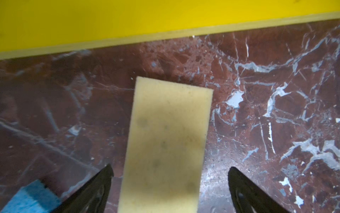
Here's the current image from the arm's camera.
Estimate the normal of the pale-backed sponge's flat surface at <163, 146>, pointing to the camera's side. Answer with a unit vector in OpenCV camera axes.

[0.04, 0.00, -1.00]

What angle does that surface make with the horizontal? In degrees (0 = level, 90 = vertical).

1°

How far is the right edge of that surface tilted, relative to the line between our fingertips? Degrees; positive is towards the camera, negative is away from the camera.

-1

